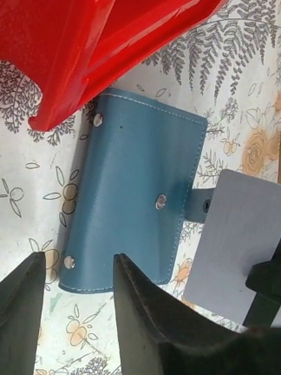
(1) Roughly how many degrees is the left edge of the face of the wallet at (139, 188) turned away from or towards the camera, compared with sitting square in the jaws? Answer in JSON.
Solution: {"direction": "towards", "degrees": 37}
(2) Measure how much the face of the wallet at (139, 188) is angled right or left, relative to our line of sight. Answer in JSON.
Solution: {"direction": "right", "degrees": 46}
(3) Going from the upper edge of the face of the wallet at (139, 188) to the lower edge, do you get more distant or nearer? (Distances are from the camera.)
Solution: more distant
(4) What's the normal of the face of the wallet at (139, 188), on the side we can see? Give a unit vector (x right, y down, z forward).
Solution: x=0.71, y=0.20, z=-0.68
